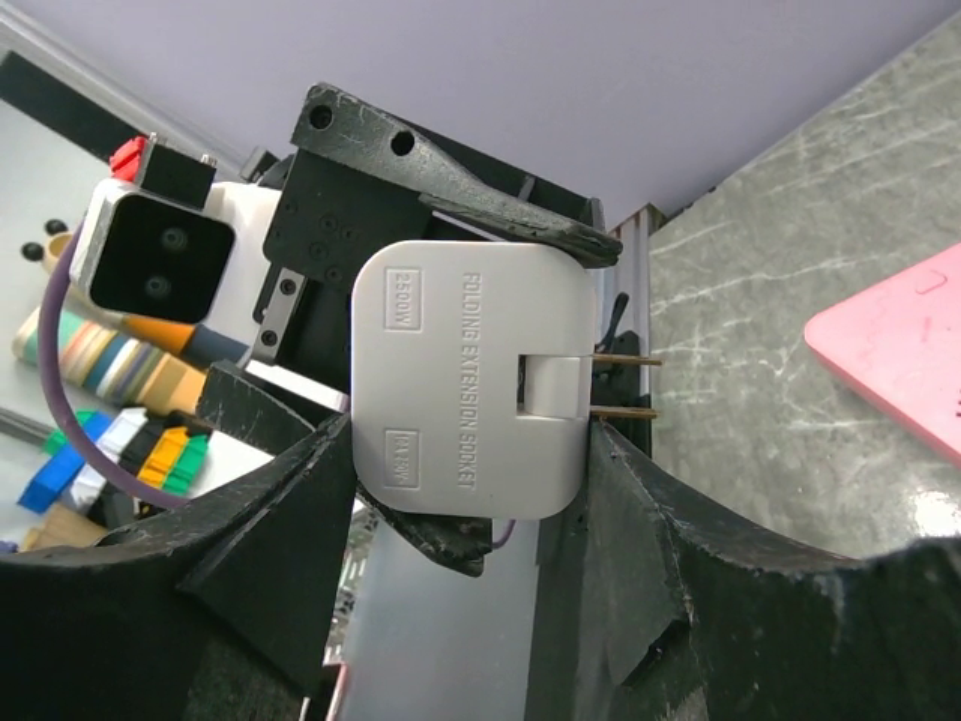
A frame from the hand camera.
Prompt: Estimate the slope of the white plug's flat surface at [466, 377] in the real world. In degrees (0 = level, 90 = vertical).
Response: 67 degrees

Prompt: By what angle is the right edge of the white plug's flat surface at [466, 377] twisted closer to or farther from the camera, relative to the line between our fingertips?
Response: closer to the camera by 3 degrees

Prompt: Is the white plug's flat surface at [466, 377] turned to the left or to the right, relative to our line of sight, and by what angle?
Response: to the left by 6 degrees

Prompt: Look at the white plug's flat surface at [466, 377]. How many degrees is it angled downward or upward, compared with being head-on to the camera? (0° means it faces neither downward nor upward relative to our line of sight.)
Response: downward by 7 degrees

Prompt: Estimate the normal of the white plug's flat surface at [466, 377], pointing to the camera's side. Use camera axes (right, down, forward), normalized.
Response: [-0.08, 0.09, -0.99]

